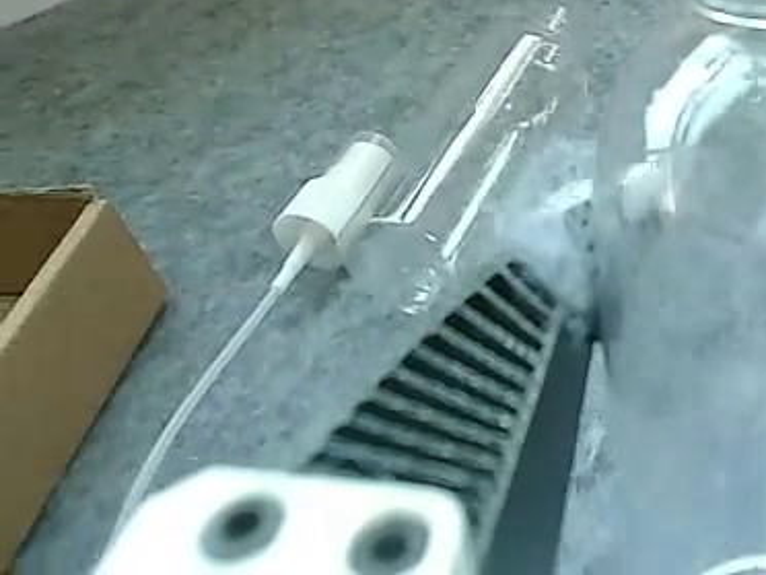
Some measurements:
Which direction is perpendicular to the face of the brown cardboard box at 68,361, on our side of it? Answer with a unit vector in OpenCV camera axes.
(0.91, 0.04, -0.40)
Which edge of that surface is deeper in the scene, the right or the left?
right
